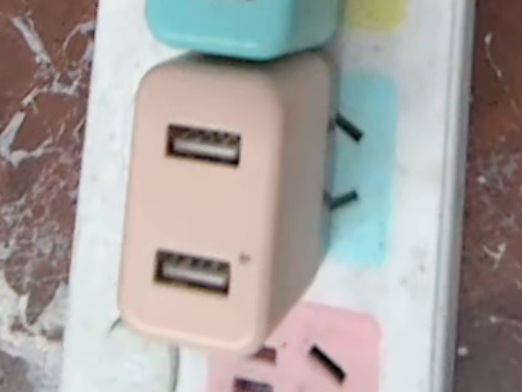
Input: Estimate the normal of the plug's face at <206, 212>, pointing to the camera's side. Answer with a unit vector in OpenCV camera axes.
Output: (-0.26, 0.22, -0.94)
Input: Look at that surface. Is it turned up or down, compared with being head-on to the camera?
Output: down
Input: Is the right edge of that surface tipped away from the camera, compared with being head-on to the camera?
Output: no
